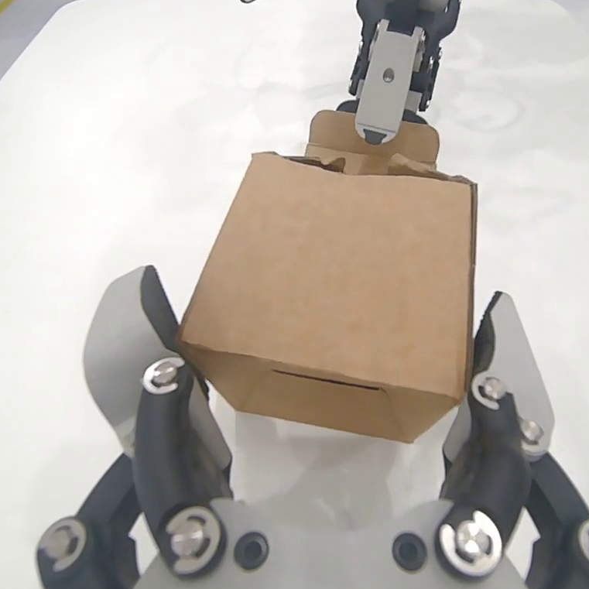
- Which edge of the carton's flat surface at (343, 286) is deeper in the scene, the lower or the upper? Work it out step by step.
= Normal (right, down, forward): [-0.10, -0.57, -0.81]
Result: The upper edge.
